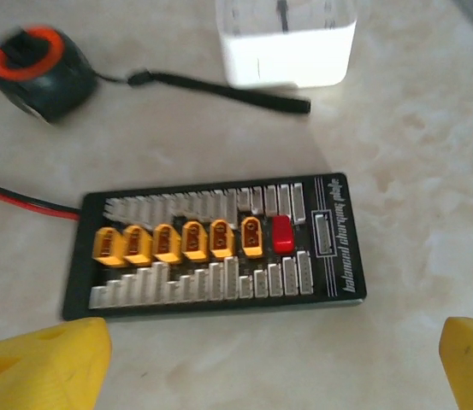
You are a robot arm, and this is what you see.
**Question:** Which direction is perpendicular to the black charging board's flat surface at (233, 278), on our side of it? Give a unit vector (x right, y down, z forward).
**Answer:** (-0.16, -0.38, -0.91)

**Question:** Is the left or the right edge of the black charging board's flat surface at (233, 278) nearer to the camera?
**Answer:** right

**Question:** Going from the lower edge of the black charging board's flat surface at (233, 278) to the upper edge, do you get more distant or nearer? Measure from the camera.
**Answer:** more distant

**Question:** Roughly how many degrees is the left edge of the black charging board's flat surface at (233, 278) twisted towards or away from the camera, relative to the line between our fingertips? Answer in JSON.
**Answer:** {"direction": "away", "degrees": 4}

